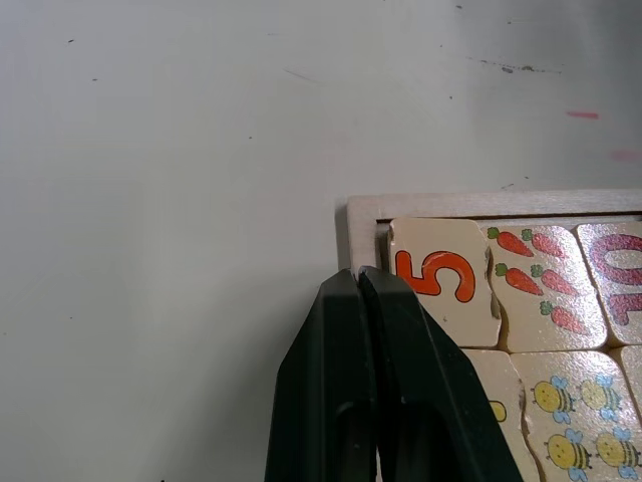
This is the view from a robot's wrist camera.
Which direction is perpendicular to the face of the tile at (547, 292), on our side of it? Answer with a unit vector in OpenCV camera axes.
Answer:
x=0.00, y=-0.42, z=-0.91
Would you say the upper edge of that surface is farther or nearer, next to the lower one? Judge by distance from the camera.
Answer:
farther
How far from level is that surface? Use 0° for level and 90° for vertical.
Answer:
1°
